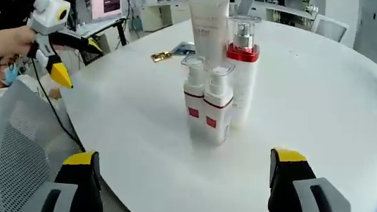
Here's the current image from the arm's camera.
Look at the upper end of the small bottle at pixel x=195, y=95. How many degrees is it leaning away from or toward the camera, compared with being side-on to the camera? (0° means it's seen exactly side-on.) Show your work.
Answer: Ends: upper x=194, y=55; lower x=194, y=135
Axis, lower to upper (right, down, forward): (-0.02, -0.77, -0.64)
Result: toward by 39°
